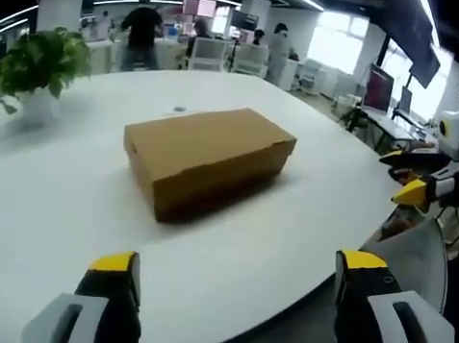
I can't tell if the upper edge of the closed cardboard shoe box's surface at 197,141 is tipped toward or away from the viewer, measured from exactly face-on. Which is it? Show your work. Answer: Normal (right, down, forward): [0.19, -0.76, -0.62]
Result: Away
